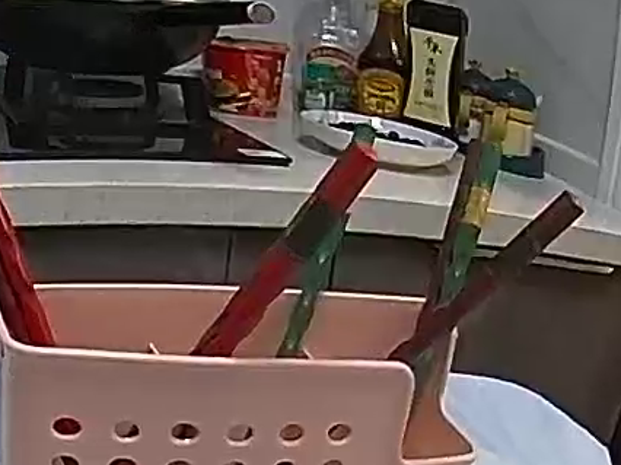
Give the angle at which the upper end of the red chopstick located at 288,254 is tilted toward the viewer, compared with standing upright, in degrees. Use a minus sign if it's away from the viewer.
4
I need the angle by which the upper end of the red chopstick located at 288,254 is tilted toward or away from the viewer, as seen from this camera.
19° toward the viewer.
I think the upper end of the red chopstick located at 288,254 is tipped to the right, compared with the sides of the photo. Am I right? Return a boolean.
True
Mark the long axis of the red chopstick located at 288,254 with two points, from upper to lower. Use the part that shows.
371,146 and 203,362
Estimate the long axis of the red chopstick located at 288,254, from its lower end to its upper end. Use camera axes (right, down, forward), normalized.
(0.60, -0.75, -0.28)
